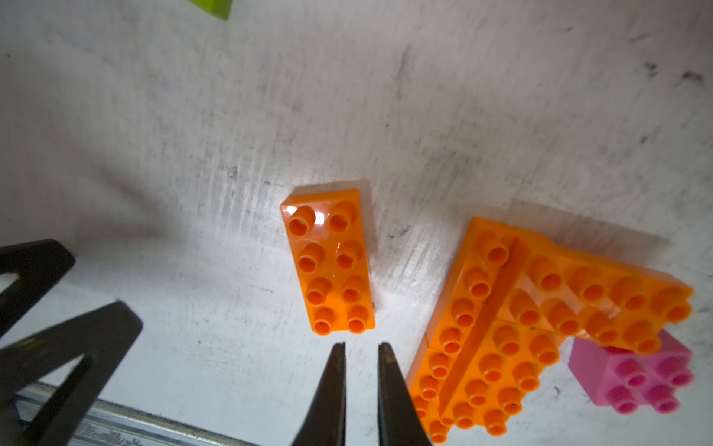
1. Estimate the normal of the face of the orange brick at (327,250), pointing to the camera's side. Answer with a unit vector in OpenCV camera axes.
(0.00, 0.38, -0.93)
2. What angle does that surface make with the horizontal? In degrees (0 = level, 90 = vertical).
3°
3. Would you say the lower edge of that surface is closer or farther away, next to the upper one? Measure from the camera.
farther away
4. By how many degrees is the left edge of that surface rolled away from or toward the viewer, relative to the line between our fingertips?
1° toward
